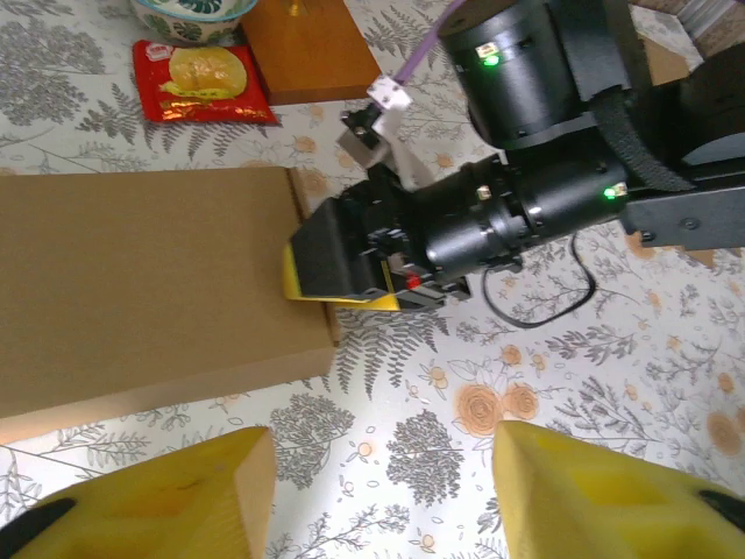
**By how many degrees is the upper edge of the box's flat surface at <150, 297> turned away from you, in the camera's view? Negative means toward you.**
21

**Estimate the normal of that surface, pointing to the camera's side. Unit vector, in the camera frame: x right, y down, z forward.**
[0.31, -0.39, -0.87]

